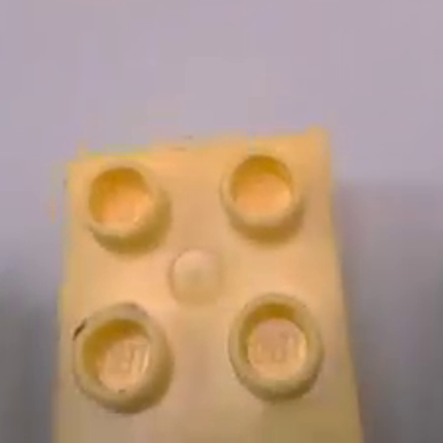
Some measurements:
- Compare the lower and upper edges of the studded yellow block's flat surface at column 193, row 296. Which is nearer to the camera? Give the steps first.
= Normal (right, down, forward): [-0.01, -0.23, -0.97]
Result: Lower
